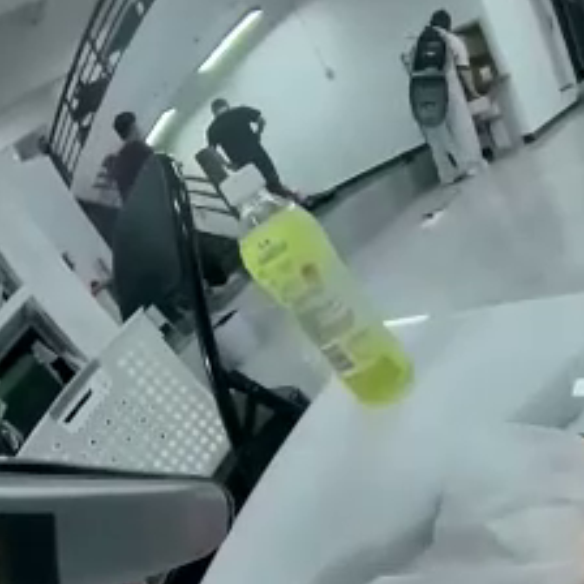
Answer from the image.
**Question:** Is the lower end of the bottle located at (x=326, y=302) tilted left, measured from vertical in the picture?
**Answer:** No

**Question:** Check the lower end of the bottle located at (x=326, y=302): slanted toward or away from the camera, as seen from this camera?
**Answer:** Away

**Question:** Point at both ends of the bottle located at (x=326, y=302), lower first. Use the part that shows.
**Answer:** (x=400, y=395) and (x=251, y=199)

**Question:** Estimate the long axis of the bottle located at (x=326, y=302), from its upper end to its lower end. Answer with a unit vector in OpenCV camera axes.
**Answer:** [0.61, 0.77, 0.19]

